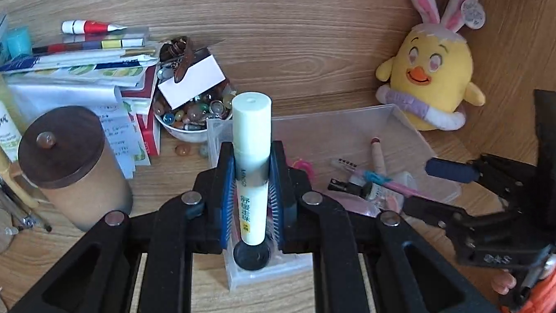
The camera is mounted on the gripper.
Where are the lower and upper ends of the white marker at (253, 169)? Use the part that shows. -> (253, 245) and (252, 92)
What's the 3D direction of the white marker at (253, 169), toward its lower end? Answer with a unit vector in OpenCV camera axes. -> x=-0.04, y=0.78, z=0.62
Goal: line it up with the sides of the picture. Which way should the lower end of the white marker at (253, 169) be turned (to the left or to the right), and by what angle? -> turn it left by 1°
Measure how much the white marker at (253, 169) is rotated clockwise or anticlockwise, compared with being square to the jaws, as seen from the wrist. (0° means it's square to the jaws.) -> anticlockwise by 1°
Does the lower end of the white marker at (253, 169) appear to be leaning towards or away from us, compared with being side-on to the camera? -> away
